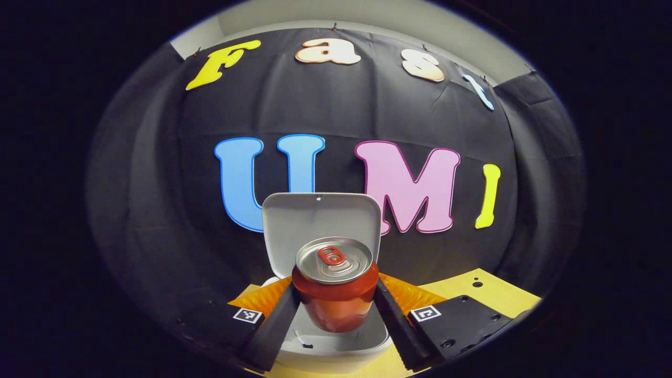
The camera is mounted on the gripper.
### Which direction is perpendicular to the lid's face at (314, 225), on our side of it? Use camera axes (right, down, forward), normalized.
x=0.05, y=0.09, z=-0.99

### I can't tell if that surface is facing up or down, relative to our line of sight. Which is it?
down

